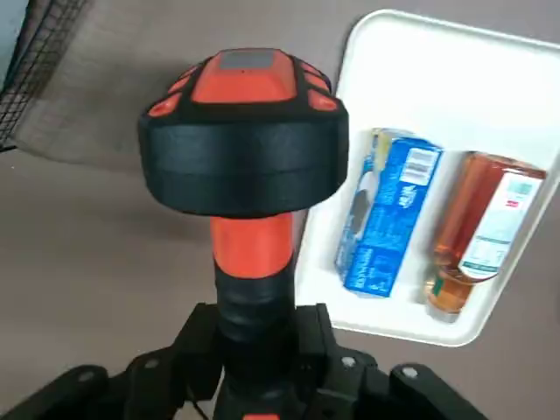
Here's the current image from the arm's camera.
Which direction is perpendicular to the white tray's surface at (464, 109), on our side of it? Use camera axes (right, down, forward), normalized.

(-0.04, 0.37, -0.93)

